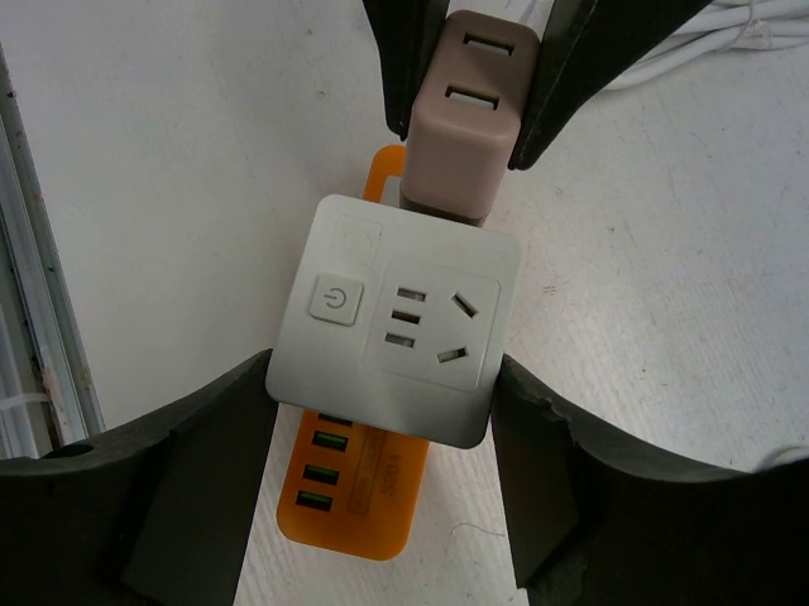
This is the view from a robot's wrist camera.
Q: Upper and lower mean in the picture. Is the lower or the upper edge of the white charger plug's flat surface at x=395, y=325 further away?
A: Upper.
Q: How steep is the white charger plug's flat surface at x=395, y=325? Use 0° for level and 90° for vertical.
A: 4°.
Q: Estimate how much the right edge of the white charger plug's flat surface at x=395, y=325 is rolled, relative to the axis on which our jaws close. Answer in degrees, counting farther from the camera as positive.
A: 2
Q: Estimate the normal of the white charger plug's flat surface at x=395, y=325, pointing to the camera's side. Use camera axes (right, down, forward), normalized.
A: (0.03, -0.21, -0.98)
